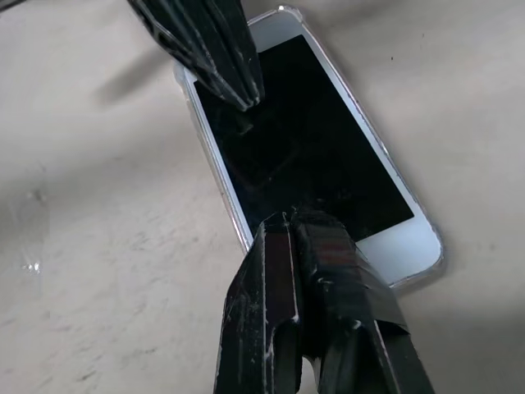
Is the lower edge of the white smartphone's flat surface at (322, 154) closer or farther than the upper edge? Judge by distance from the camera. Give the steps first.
Normal (right, down, forward): [-0.18, -0.30, -0.94]
Result: closer
